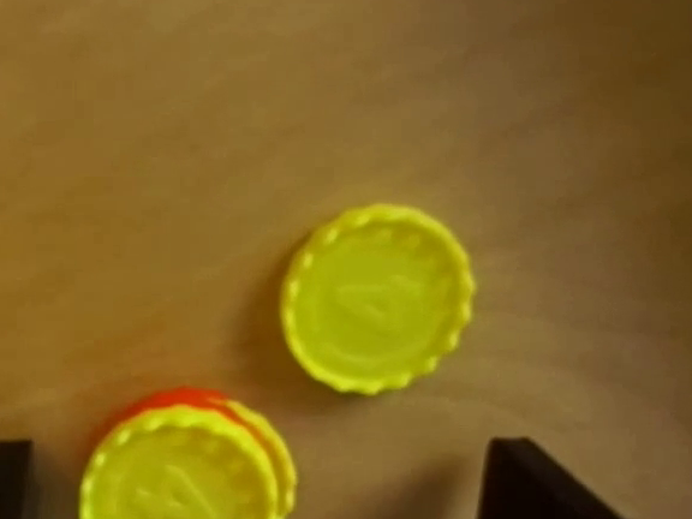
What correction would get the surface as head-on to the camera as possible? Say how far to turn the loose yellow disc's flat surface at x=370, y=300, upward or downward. turn it up by 21°
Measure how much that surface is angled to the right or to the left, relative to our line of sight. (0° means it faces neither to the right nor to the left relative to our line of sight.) right by 19°
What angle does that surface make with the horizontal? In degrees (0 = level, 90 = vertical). 1°
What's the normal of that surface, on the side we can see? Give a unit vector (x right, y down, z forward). x=0.28, y=0.30, z=-0.91
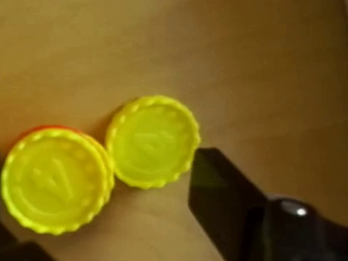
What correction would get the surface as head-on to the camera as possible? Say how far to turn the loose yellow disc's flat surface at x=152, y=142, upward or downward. turn it up by 23°
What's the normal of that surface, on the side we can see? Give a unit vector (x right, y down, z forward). x=0.41, y=0.34, z=-0.85
